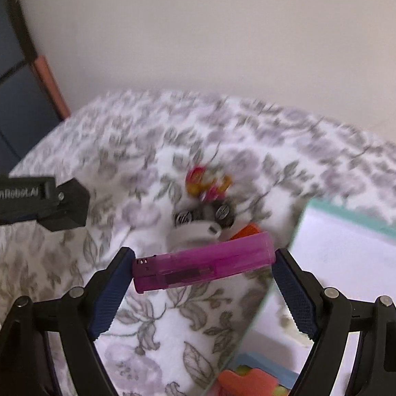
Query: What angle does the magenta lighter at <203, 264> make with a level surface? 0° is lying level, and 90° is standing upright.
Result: 5 degrees
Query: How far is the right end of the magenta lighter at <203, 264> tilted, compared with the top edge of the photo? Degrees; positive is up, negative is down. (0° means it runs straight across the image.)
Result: 13
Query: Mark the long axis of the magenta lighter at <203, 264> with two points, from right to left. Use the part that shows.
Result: <273, 245> and <132, 278>
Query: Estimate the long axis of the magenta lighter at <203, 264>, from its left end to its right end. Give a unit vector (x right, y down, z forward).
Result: (0.97, -0.23, 0.03)
